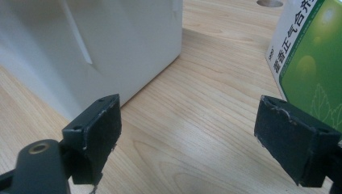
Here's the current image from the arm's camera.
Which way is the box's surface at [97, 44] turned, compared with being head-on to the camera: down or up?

down

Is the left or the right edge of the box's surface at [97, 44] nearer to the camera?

left

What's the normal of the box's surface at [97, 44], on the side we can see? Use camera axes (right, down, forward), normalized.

(0.81, 0.42, -0.41)

